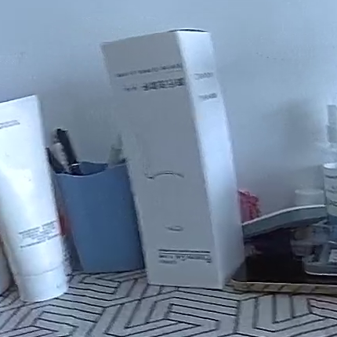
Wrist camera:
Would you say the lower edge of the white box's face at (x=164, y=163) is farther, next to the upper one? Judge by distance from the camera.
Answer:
Yes.
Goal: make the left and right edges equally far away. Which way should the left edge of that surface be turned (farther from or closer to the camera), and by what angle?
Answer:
Turn it closer to the camera by 26 degrees.
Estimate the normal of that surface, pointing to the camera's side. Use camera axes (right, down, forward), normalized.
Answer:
x=-0.42, y=0.21, z=-0.88
